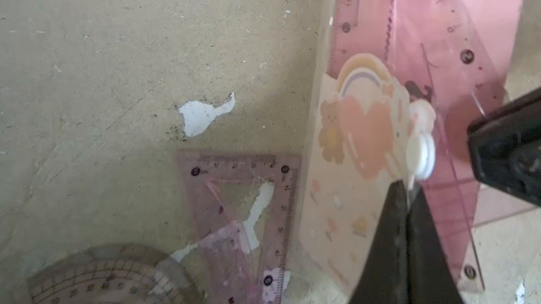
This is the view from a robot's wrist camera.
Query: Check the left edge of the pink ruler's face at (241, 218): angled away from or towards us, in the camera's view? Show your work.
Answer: Normal (right, down, forward): x=-0.13, y=-0.19, z=-0.97
Result: away
